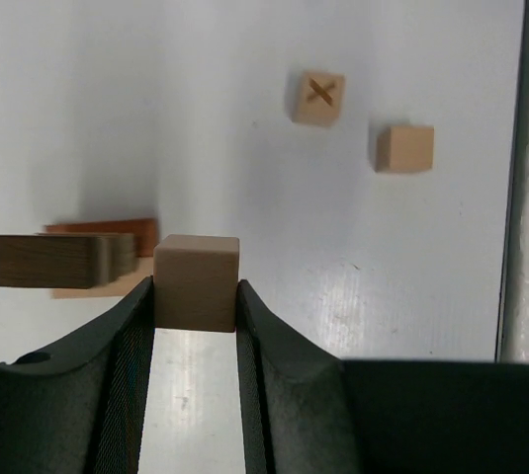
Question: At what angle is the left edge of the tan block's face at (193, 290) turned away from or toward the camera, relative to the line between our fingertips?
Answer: 3° away

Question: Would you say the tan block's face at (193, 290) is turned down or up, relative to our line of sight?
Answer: down

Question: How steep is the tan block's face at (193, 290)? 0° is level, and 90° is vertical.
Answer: 8°

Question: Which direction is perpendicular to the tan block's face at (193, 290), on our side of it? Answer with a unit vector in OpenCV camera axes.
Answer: x=0.07, y=0.17, z=-0.98

